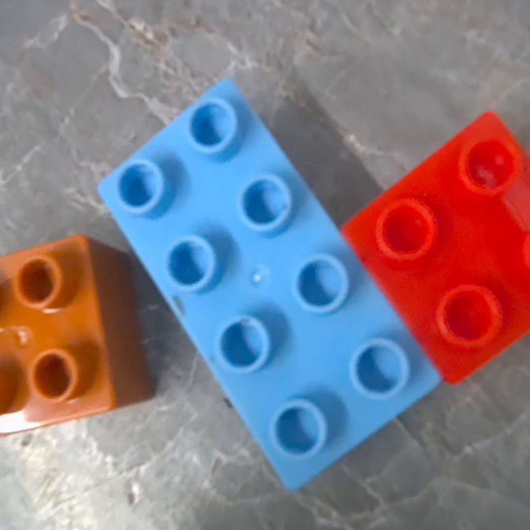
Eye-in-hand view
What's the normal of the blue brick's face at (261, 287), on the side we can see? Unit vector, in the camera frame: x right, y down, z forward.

x=-0.14, y=-0.16, z=-0.98

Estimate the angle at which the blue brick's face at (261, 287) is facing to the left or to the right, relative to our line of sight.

9 degrees left

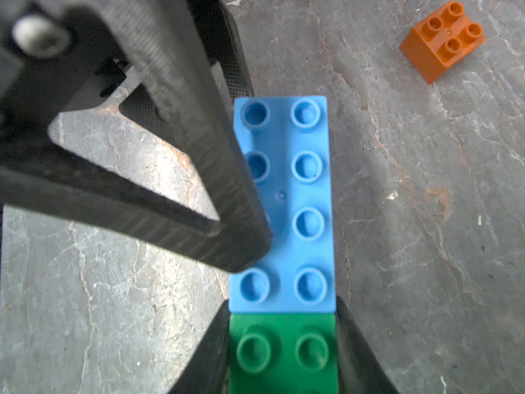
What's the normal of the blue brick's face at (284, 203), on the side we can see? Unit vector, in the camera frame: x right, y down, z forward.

x=-0.13, y=-0.11, z=-0.99

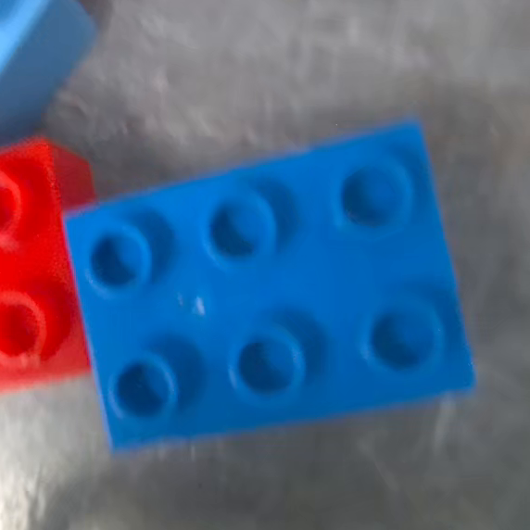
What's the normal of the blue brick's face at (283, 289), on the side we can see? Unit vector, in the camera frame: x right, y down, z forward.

x=-0.11, y=0.02, z=-0.99

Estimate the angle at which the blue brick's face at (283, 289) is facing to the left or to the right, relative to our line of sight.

5 degrees left

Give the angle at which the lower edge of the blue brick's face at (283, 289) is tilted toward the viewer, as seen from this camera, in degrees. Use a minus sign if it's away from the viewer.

-3

